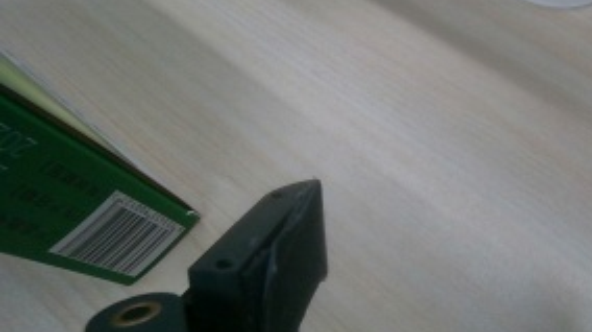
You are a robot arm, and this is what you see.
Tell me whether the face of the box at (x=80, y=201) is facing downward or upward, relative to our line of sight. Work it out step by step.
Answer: Normal (right, down, forward): [0.65, 0.56, -0.51]
Result: downward
